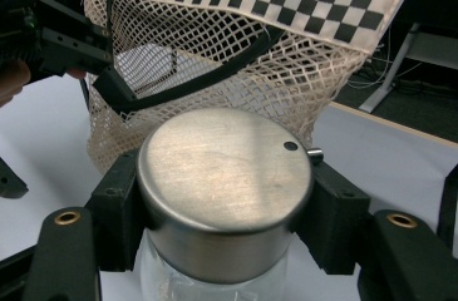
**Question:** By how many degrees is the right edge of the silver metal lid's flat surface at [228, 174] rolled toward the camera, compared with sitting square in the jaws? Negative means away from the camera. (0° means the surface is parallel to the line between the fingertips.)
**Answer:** -1

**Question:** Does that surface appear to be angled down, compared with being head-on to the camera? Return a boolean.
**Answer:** False

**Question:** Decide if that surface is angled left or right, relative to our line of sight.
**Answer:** Right

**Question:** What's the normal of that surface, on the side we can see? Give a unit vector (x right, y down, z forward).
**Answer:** x=0.12, y=-0.69, z=-0.72

